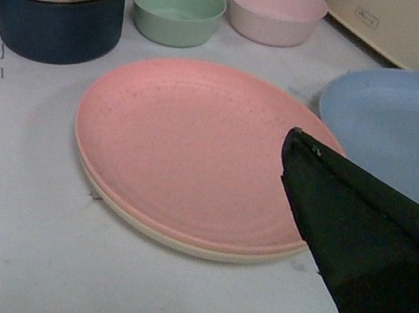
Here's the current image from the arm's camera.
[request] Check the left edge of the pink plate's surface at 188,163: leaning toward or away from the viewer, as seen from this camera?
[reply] Toward the viewer.
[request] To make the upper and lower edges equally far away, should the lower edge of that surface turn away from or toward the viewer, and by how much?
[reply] Turn it 45° away from the viewer.
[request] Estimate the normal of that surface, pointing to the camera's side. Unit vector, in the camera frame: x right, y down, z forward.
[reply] (0.22, -0.70, -0.68)
